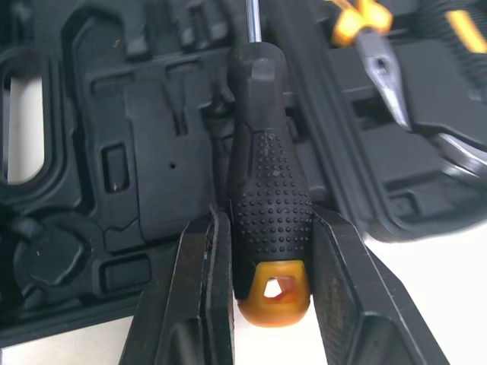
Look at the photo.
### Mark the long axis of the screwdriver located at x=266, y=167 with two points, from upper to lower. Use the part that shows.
x=249, y=0 and x=281, y=326

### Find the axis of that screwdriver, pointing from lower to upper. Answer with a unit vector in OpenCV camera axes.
[-0.07, -0.96, 0.25]

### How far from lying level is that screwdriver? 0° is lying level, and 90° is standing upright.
5°

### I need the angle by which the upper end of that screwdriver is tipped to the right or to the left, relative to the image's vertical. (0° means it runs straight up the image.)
6° left

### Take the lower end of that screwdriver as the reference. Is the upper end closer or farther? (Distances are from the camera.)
farther

